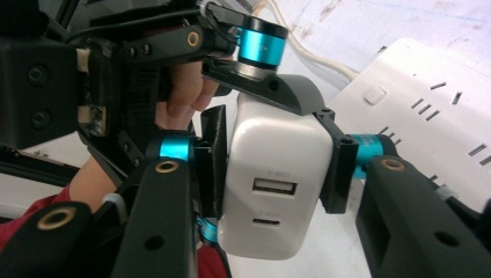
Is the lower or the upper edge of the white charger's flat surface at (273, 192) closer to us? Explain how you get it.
Normal (right, down, forward): [-0.02, 0.34, -0.94]
Result: Upper
